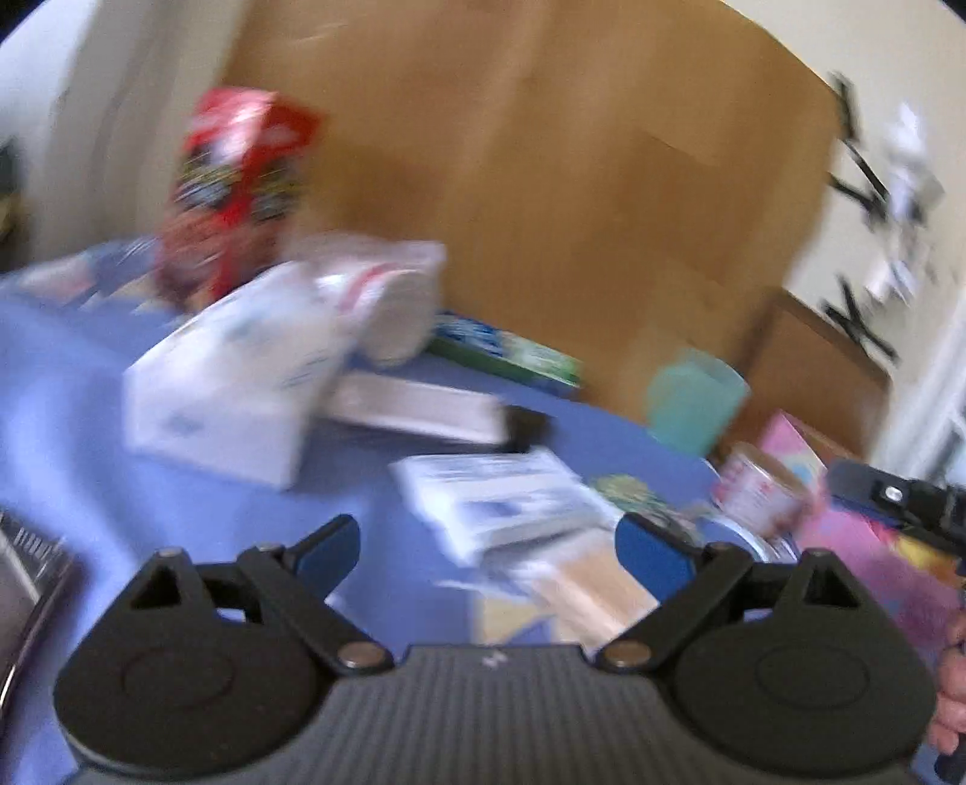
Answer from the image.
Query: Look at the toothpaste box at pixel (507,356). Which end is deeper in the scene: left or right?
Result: The right end.
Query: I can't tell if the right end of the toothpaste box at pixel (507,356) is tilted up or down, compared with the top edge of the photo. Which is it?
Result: Down.
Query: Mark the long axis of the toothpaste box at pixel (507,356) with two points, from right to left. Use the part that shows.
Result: (581,384) and (433,328)
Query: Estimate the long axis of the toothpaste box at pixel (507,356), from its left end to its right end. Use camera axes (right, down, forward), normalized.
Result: (0.93, 0.33, 0.17)
